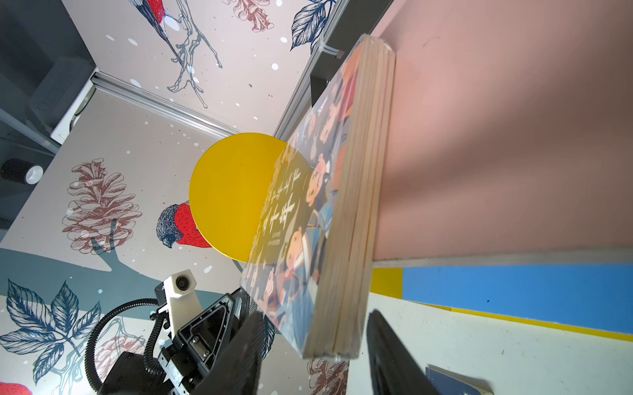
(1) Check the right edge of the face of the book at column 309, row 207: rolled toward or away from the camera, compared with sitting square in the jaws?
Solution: Toward.
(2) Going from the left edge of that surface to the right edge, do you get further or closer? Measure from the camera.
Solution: Closer.
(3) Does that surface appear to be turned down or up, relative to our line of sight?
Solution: Up.
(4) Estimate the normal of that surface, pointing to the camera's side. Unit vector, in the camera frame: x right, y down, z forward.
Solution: x=-0.88, y=-0.32, z=-0.34
